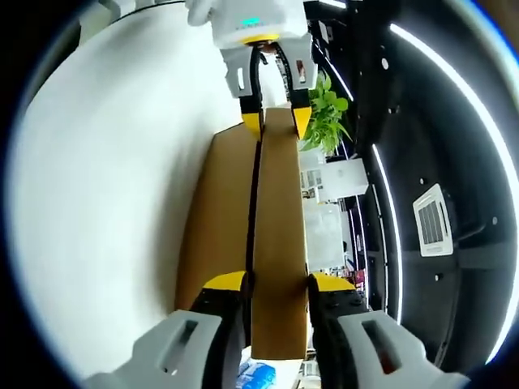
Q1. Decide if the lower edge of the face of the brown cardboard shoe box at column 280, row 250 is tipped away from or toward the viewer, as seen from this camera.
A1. toward

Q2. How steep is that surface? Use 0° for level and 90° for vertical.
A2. 74°

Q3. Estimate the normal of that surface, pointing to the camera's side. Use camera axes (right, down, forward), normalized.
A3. x=-0.15, y=-0.53, z=-0.83

